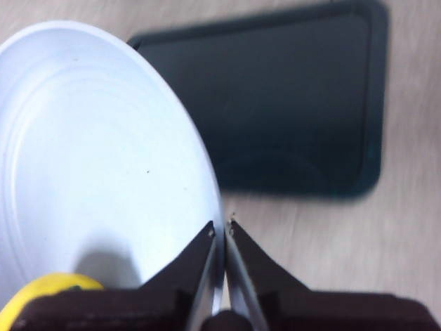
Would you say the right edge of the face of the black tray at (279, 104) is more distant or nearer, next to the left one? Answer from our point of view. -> nearer
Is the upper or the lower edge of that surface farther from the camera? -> upper
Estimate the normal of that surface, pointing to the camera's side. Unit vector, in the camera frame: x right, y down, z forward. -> [-0.43, -0.13, -0.89]
